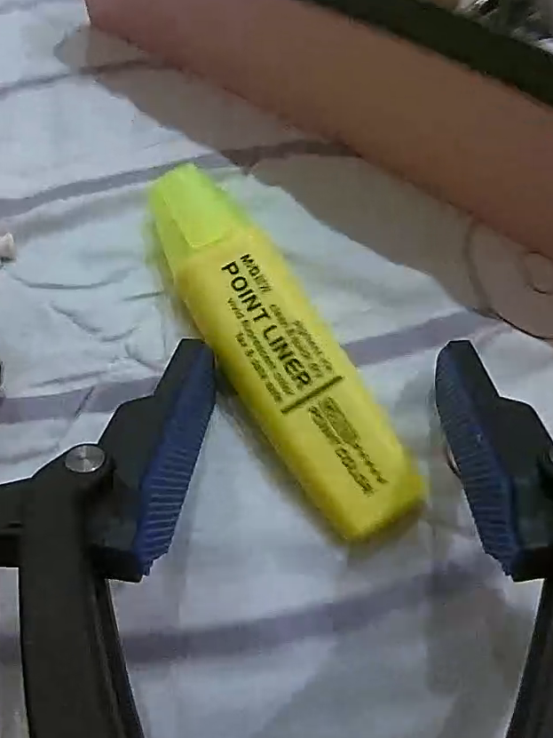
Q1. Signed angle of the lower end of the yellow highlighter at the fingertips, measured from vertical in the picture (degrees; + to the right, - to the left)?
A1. 32

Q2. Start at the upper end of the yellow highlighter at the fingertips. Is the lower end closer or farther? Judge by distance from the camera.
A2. Closer.

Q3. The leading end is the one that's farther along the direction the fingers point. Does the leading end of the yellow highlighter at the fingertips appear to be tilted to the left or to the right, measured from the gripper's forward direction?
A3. Left.

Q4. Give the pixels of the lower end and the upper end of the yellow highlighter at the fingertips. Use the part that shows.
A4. <390, 523> and <170, 171>

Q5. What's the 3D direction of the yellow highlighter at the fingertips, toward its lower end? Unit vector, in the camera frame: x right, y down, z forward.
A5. (0.50, 0.83, -0.25)

